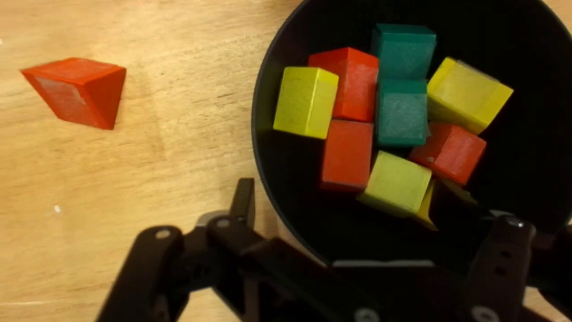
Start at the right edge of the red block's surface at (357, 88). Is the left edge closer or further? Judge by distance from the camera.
closer

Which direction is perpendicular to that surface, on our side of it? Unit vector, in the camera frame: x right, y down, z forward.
(0.43, 0.04, -0.90)

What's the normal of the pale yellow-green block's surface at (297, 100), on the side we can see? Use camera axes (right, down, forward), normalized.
(-0.68, -0.09, -0.73)

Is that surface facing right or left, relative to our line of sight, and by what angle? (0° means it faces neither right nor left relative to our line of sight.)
left by 42°

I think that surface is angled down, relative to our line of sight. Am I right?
no

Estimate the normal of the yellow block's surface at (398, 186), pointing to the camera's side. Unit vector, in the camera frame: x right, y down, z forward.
(-0.06, -0.06, -1.00)

